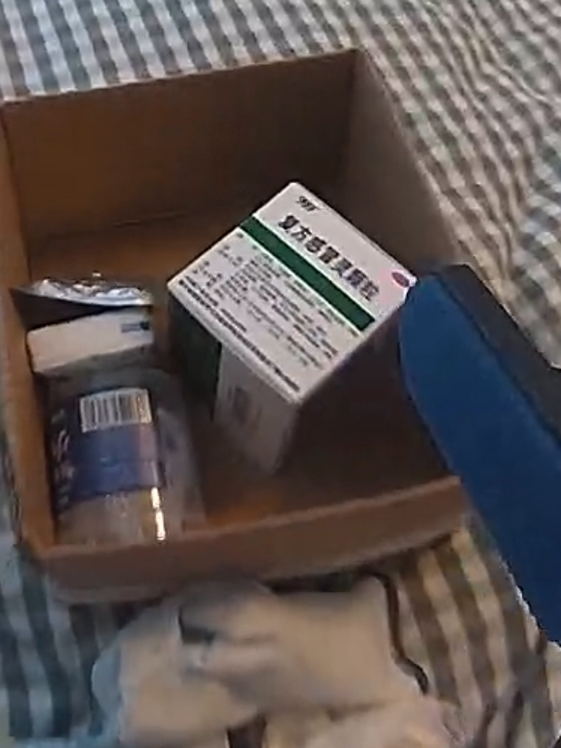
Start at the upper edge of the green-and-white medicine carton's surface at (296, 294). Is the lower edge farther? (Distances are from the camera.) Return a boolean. false
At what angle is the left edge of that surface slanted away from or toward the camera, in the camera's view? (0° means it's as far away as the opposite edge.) 6 degrees toward the camera
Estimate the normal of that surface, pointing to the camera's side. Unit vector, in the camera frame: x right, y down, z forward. [0.09, -0.42, -0.90]
